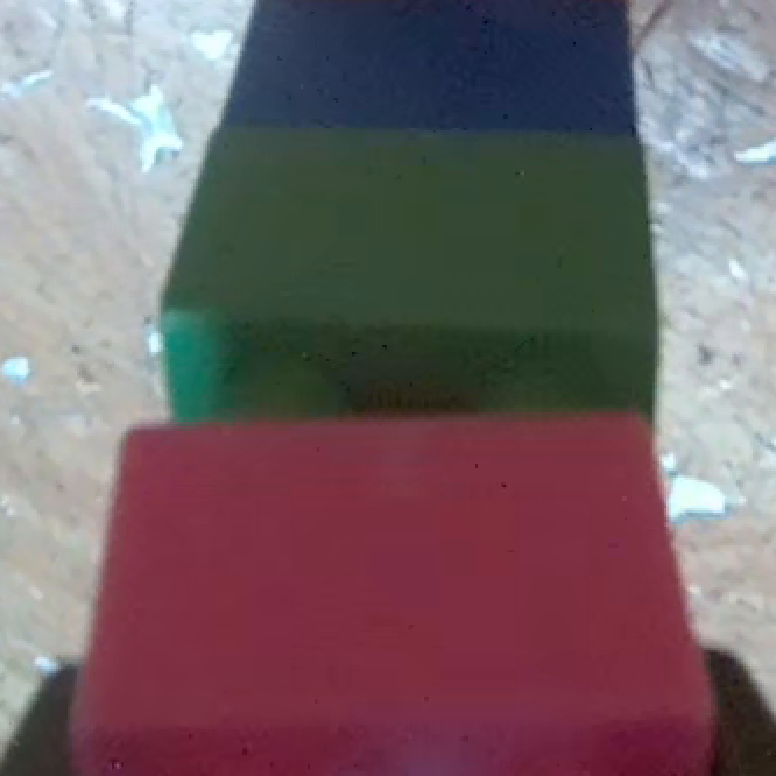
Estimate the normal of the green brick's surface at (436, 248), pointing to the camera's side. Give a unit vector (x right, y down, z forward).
x=-0.01, y=-0.70, z=-0.71
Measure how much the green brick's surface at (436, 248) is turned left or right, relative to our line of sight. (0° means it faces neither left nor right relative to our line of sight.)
1° right
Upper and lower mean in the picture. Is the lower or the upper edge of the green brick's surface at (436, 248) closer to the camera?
lower
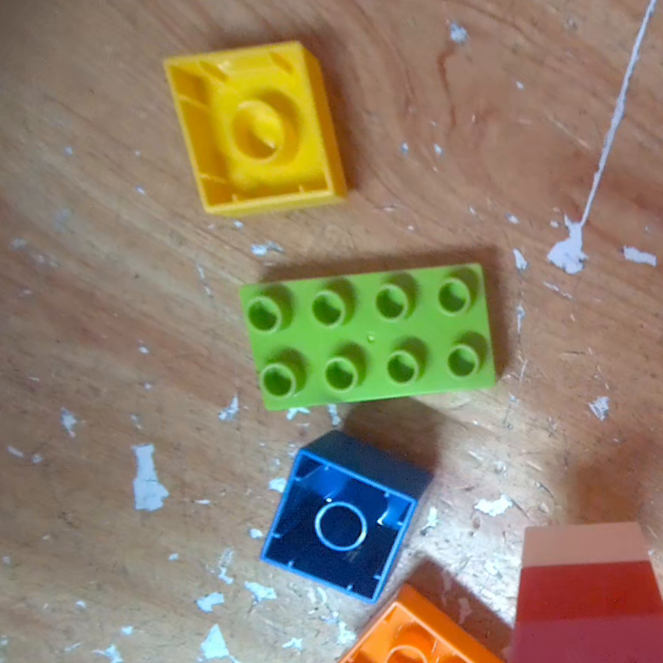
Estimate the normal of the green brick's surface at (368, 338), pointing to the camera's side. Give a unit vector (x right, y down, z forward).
x=-0.41, y=0.06, z=-0.91
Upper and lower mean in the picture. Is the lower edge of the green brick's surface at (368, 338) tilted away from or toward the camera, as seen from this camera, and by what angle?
4° away
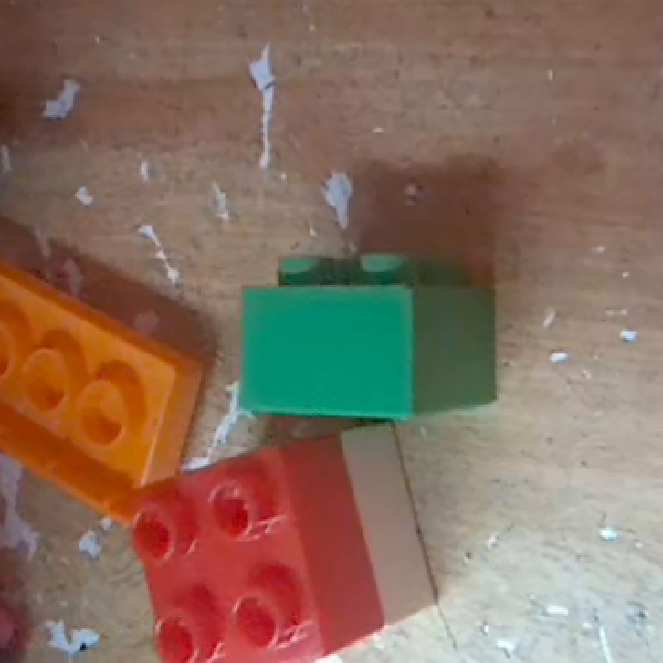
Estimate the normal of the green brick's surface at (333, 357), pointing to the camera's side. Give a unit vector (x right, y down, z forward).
x=-0.53, y=0.00, z=-0.85
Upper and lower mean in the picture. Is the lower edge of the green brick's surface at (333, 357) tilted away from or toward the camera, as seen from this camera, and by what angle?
1° away
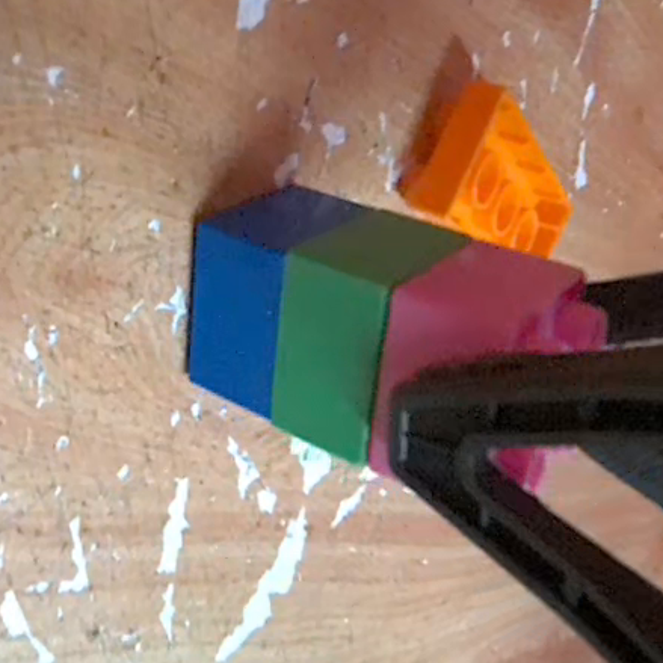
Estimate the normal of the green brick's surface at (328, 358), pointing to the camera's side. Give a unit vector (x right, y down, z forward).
x=-0.47, y=0.37, z=-0.80
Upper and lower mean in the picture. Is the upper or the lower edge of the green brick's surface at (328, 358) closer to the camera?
upper
